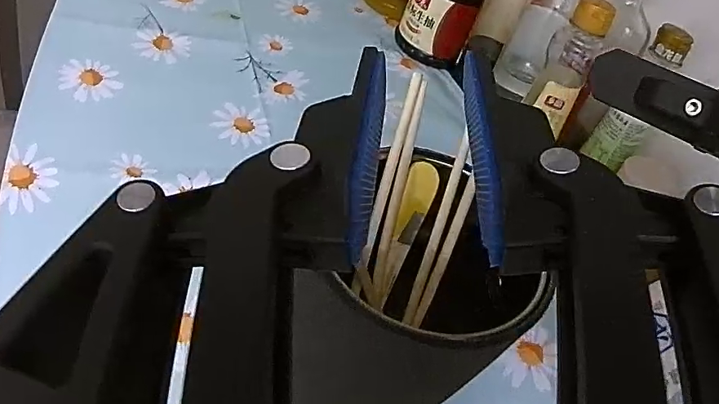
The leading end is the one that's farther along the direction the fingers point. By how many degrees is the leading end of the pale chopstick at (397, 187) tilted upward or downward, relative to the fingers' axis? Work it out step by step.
Ends: upper (422, 73); lower (372, 299)
Axis, lower to upper (right, down, forward): [0.20, -0.94, -0.29]
Fingers: [0.11, -0.71, 0.70]
Result: 60° upward.
